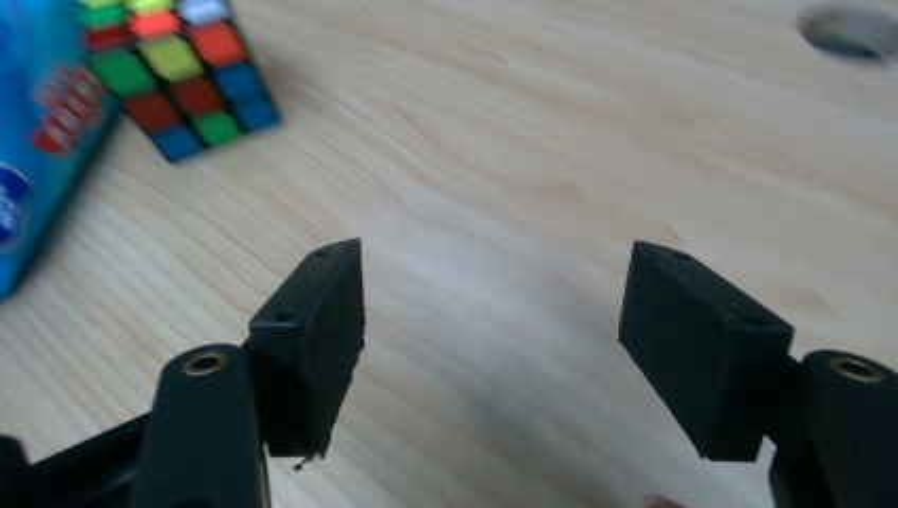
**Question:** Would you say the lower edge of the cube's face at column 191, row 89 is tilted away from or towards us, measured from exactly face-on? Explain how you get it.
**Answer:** Normal (right, down, forward): [0.44, 0.74, -0.51]
Result: away

